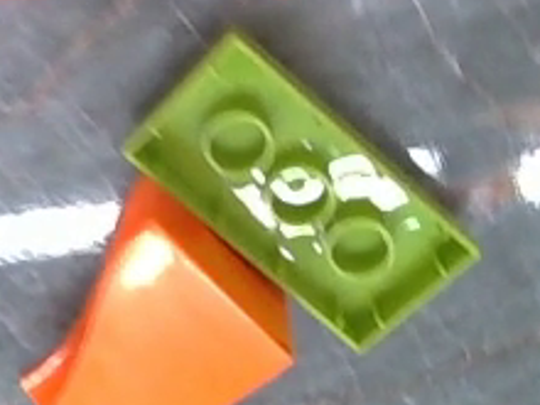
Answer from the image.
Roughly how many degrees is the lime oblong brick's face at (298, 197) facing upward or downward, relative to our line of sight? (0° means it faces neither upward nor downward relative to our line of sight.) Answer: 21° downward
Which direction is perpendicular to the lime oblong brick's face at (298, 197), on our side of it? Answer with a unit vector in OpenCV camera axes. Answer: [0.07, 0.36, -0.93]
